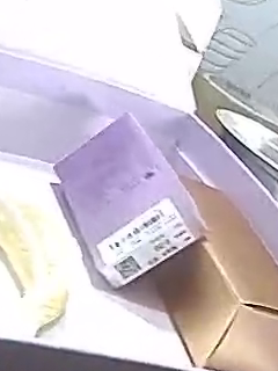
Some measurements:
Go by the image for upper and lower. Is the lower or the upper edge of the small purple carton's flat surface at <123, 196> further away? Upper
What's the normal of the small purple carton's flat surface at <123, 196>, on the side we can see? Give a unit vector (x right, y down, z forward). x=-0.47, y=-0.66, z=-0.59
